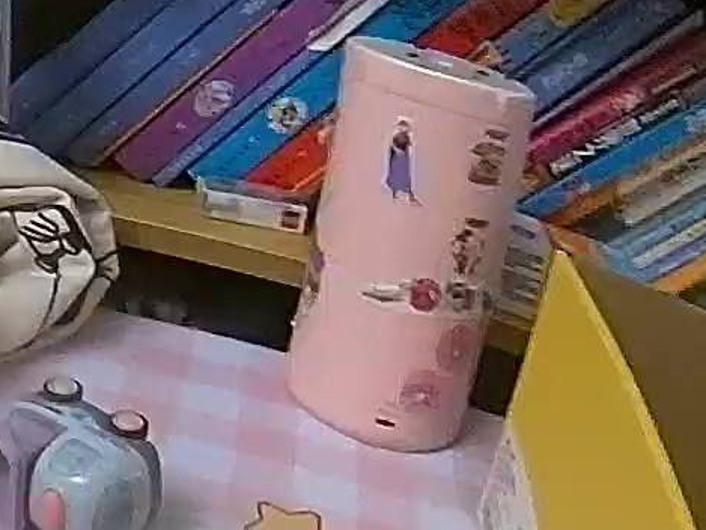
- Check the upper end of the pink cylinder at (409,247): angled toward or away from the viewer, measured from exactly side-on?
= Toward.
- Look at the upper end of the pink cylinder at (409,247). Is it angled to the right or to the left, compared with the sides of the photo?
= Right.
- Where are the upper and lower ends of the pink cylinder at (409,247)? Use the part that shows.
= (438,53) and (367,441)
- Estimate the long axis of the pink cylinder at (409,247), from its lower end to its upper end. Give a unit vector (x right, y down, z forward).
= (0.21, -0.93, -0.29)
